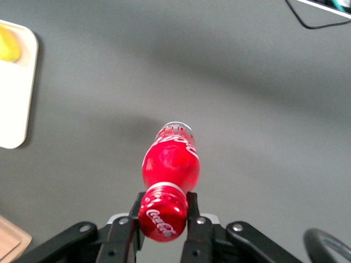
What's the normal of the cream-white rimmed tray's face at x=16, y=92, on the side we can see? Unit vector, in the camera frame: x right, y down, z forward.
[-0.06, 0.17, -0.98]
